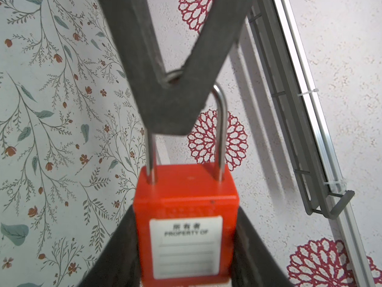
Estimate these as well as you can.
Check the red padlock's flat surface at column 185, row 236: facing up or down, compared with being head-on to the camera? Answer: down
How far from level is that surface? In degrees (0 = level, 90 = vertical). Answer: 75°
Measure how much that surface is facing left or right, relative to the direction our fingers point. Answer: 3° right
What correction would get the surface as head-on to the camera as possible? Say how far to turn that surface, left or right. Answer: turn it 5° left
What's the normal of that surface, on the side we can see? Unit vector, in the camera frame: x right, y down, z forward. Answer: [0.08, 0.49, -0.87]
